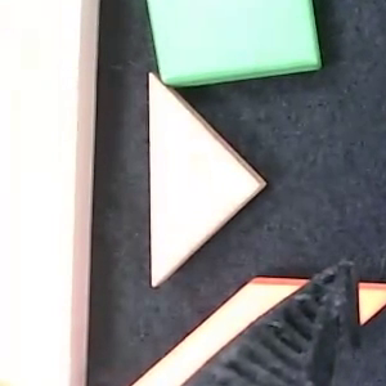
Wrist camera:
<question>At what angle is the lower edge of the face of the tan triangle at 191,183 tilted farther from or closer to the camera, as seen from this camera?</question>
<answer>farther by 4 degrees</answer>
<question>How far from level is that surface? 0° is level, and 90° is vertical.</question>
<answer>0 degrees</answer>
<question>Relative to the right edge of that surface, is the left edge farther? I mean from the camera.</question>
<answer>yep</answer>
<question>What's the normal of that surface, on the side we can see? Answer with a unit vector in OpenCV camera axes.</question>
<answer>[-0.27, 0.08, -0.96]</answer>
